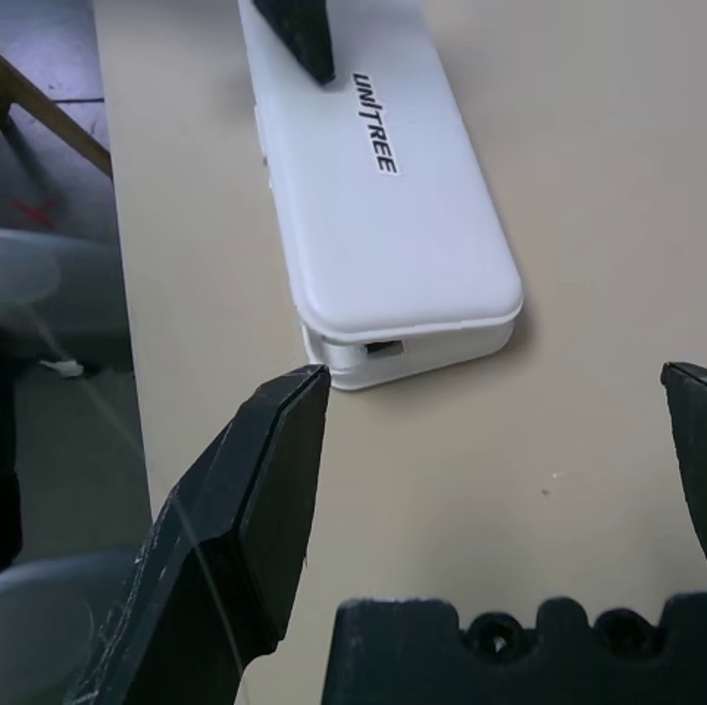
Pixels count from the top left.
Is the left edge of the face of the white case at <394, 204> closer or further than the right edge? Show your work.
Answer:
Normal (right, down, forward): x=0.15, y=-0.44, z=-0.89
Result: closer
